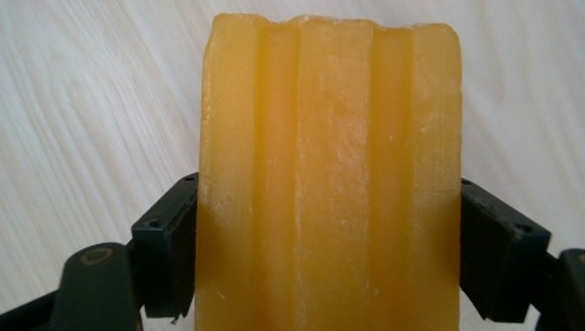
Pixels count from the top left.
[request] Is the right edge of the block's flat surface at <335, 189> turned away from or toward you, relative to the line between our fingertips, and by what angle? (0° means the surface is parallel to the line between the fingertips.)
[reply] Toward me by 1°.
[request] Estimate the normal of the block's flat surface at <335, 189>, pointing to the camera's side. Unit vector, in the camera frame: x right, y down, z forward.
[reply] (-0.01, -0.08, -1.00)
